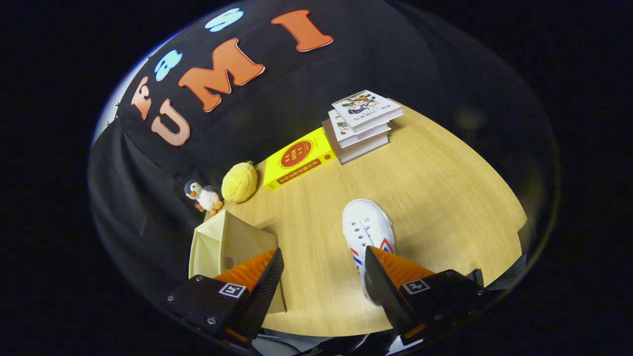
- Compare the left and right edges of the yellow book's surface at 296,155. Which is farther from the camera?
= The left edge
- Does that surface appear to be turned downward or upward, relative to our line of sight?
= Upward
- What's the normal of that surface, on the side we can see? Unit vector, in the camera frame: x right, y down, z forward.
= [-0.49, -0.58, -0.65]
